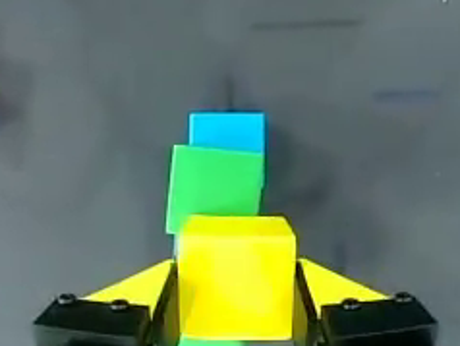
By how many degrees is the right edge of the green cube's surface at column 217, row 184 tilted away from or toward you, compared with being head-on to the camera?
toward by 3 degrees
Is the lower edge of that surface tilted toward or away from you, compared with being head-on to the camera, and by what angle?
away by 7 degrees
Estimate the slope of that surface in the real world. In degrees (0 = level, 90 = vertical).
1 degree
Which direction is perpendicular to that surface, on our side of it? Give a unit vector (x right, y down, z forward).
[-0.03, 0.09, -1.00]
